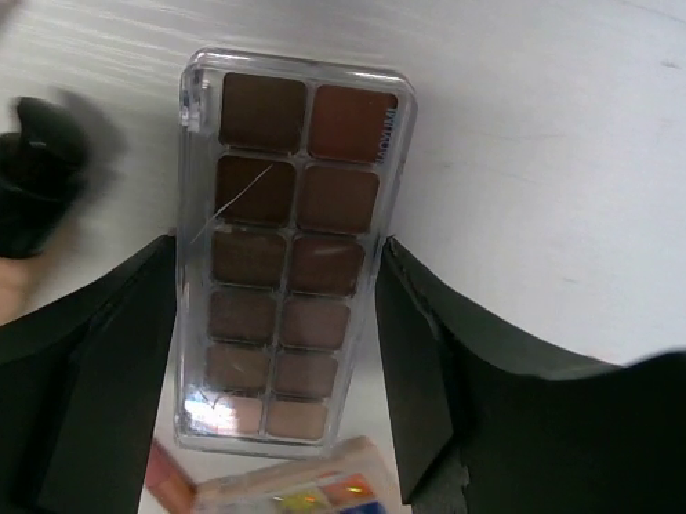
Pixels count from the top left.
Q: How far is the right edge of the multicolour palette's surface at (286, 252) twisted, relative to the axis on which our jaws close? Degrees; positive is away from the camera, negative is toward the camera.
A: 1
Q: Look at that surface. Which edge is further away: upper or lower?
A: Lower.
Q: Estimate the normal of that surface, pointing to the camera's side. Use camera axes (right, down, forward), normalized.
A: (0.08, 0.55, -0.83)
